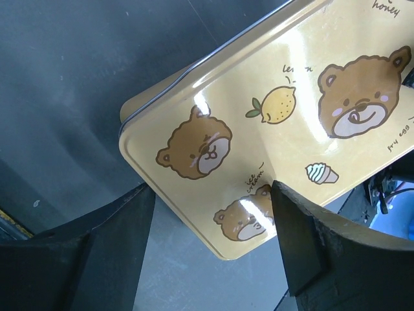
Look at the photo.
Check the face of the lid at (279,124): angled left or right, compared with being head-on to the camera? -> Right.
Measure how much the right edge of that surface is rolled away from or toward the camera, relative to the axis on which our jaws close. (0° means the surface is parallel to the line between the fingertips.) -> Away by 12°.
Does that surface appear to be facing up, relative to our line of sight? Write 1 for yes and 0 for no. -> 0
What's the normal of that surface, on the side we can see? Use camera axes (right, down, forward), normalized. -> x=0.19, y=0.43, z=-0.89
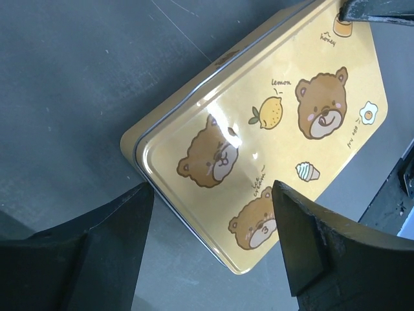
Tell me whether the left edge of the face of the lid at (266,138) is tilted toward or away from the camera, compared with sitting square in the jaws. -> Toward.
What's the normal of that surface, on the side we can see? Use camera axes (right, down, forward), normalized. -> x=0.46, y=0.18, z=-0.87
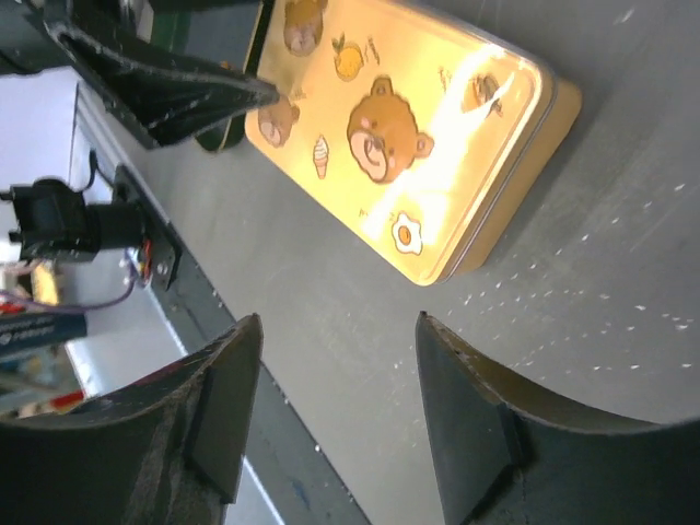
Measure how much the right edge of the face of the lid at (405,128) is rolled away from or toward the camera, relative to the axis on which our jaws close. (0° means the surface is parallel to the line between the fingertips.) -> Toward by 44°.
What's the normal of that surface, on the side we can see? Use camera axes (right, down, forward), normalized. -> x=-0.68, y=0.13, z=-0.72
